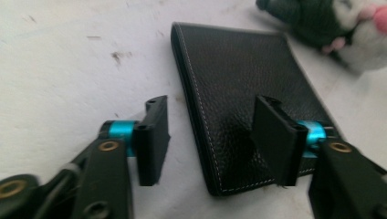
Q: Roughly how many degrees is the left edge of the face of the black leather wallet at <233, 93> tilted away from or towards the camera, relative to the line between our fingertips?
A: 17 degrees towards the camera
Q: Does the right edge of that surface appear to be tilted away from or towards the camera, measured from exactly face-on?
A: away from the camera
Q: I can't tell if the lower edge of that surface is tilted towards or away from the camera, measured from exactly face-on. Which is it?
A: towards the camera
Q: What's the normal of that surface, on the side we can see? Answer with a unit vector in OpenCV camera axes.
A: x=0.30, y=-0.47, z=-0.83
